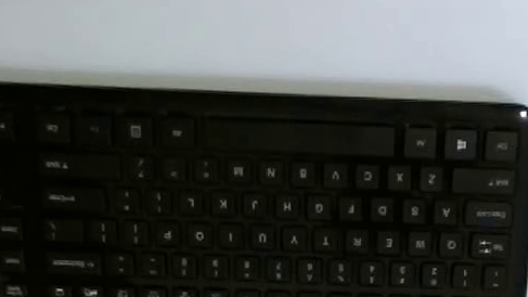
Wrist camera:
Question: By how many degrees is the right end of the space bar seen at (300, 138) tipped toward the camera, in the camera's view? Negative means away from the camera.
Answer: 4

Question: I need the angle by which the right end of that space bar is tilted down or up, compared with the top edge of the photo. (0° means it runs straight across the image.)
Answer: Down by 3°.

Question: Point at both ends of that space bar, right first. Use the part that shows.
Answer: (395, 142) and (204, 134)

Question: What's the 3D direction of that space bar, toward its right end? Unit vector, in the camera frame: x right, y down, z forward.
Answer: [0.99, 0.03, -0.12]

